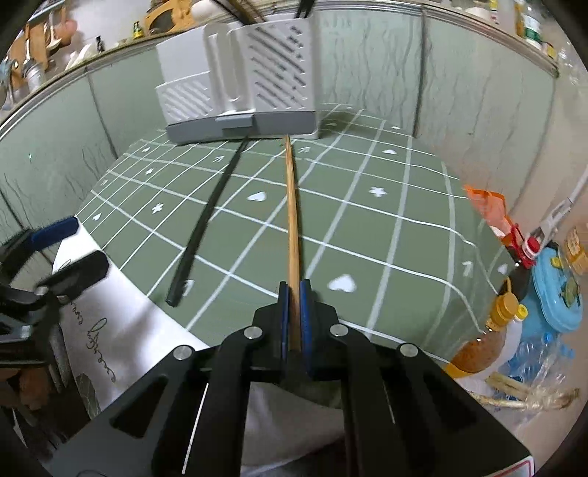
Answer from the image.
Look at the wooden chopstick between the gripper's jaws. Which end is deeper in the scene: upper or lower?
Upper

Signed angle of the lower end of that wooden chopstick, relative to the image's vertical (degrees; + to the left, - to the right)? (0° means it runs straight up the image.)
-2

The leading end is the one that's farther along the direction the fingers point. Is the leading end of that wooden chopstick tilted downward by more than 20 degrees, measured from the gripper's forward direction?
No

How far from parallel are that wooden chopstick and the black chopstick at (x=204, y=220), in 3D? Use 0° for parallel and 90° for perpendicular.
7 degrees

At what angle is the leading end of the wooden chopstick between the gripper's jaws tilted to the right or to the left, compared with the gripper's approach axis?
2 degrees left

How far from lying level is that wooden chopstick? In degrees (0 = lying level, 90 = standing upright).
2 degrees

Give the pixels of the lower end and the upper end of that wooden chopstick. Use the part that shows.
(x=296, y=350) and (x=289, y=135)

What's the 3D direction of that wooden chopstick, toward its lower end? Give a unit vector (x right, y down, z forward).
x=0.03, y=0.74, z=-0.67

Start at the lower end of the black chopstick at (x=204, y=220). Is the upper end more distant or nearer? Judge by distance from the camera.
More distant

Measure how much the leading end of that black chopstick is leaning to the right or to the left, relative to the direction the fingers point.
6 degrees right

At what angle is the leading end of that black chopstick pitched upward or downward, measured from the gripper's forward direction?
34 degrees up

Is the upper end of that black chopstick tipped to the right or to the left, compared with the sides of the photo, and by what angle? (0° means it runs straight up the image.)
25 degrees right

